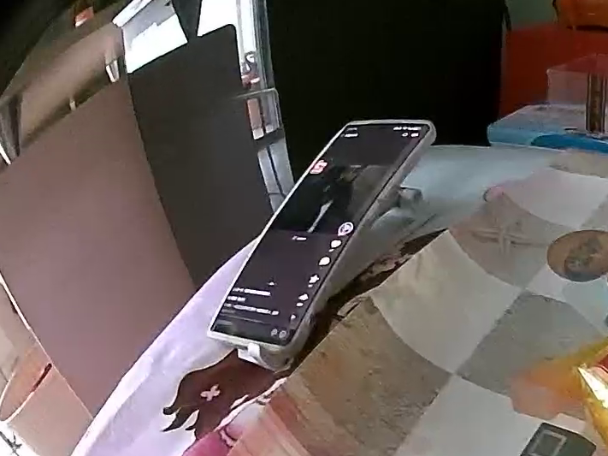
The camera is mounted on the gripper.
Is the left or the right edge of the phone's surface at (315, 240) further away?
Left.
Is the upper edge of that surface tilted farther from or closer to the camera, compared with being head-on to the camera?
Farther.
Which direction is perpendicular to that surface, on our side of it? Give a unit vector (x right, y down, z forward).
x=-0.50, y=-0.62, z=-0.61
